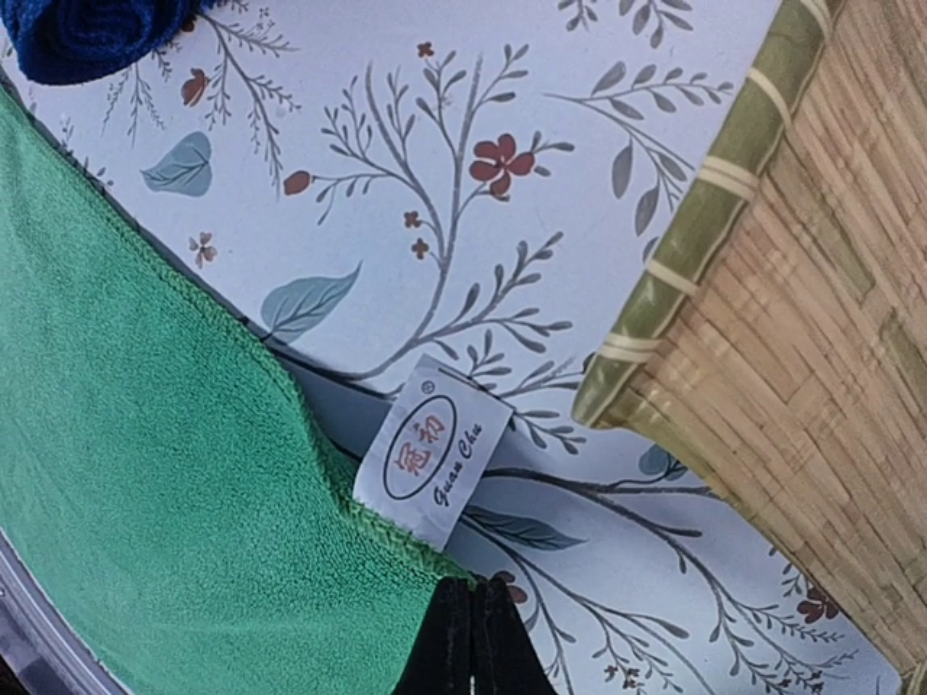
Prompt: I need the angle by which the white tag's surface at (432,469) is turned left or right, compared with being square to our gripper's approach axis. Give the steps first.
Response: Normal (right, down, forward): x=0.16, y=-0.15, z=-0.98
Fingers: x=0.00, y=-0.43, z=0.90
Result: right by 12°

